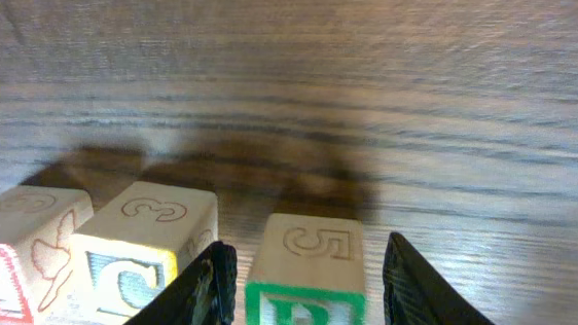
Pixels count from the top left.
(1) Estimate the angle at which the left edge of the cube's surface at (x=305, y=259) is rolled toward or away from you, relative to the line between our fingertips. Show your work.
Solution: Normal (right, down, forward): x=0.02, y=-0.88, z=-0.48
Line between the fingertips: x=1.00, y=0.01, z=-0.03
Result: 1 degree toward.
